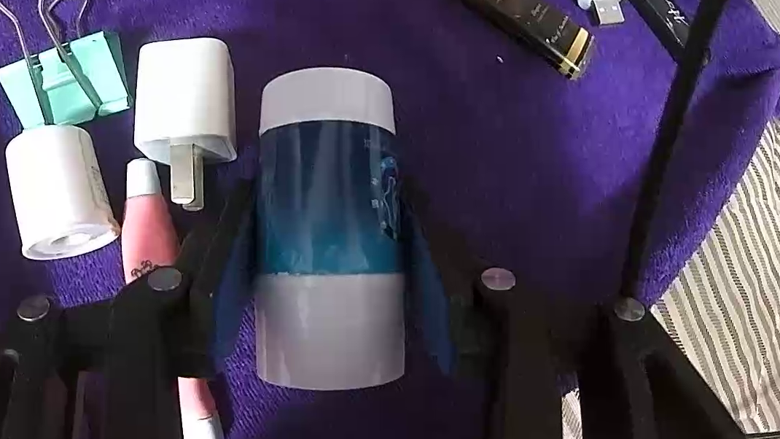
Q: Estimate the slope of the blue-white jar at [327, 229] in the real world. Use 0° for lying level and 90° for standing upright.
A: 0°
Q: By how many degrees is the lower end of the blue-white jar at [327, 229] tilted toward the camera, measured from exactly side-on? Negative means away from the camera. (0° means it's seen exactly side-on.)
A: 7
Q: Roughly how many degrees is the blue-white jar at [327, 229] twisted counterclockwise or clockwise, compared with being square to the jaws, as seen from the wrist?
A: 2° counterclockwise
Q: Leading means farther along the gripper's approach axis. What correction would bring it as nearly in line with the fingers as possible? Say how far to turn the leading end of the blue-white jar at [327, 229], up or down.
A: turn it 50° down
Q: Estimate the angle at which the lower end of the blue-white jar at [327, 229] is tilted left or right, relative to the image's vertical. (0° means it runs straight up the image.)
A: 1° right
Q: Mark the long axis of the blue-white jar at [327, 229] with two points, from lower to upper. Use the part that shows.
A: [331, 389] and [324, 68]
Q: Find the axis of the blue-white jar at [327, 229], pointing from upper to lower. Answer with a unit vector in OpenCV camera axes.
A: [0.06, 0.99, -0.12]
